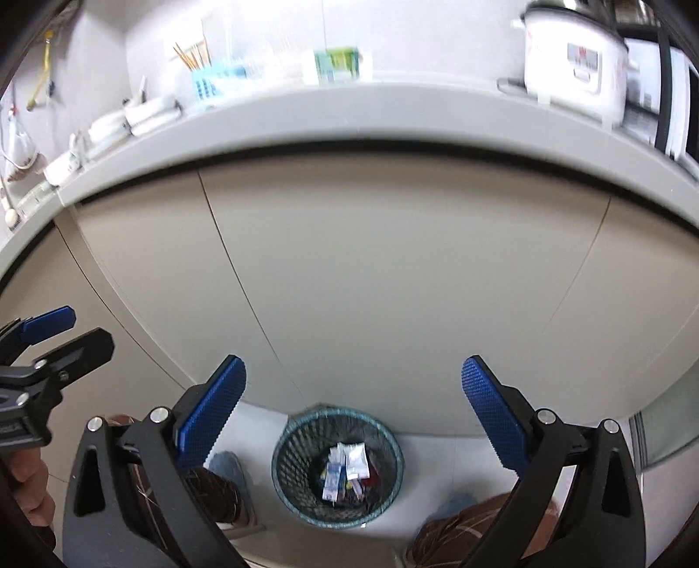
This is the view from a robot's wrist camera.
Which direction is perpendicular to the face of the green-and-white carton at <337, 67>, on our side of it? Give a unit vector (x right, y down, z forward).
[0.57, 0.59, -0.57]
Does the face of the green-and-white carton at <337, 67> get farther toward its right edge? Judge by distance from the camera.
Yes
